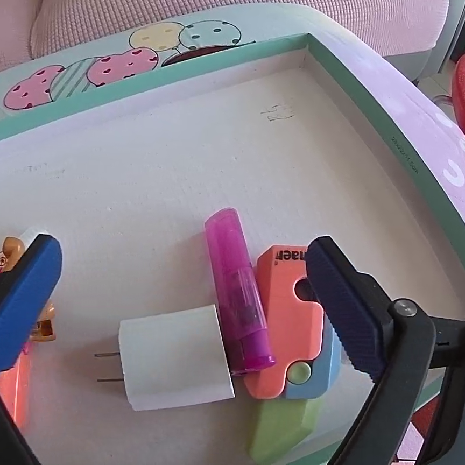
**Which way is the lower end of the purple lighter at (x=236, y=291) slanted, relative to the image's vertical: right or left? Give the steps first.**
Ends: lower (x=253, y=372); upper (x=218, y=210)
Result: right

